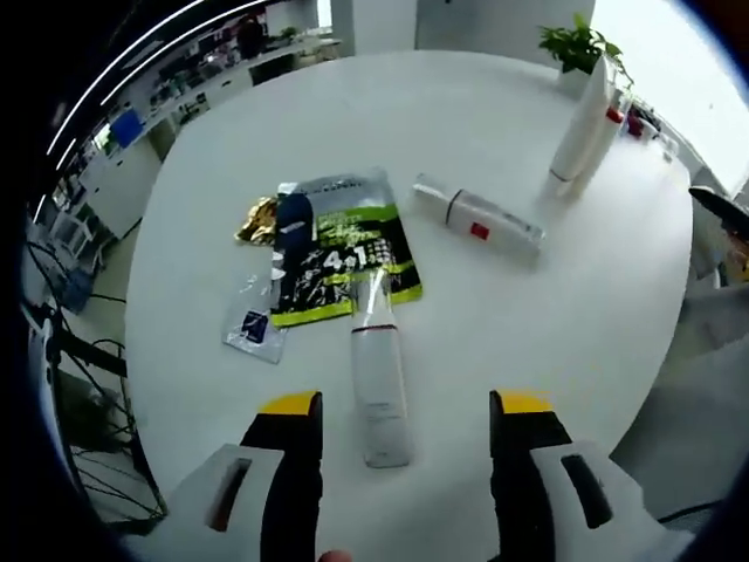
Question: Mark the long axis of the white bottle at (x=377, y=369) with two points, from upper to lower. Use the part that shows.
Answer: (x=370, y=270) and (x=388, y=467)

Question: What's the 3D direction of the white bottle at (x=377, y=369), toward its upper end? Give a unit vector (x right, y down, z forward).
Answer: x=-0.06, y=-0.89, z=0.46

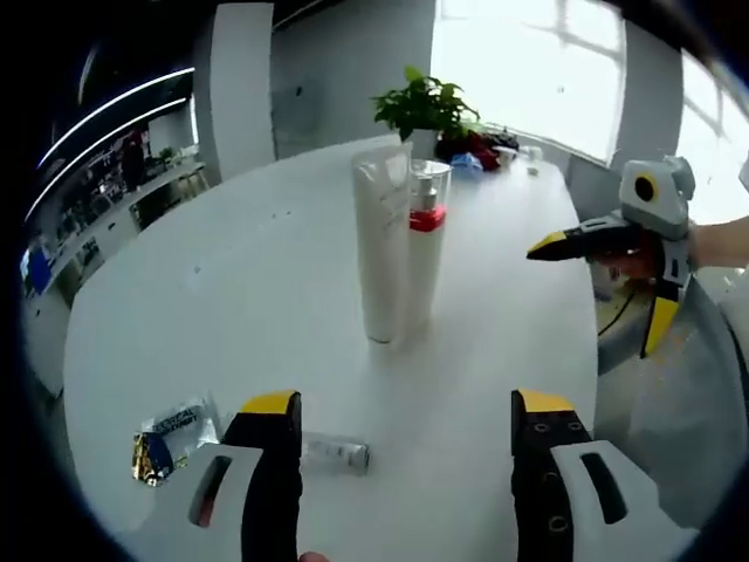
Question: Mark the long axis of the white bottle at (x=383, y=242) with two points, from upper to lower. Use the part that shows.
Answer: (x=384, y=142) and (x=384, y=342)

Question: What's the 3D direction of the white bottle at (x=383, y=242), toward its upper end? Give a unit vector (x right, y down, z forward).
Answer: x=-0.03, y=-0.78, z=-0.63

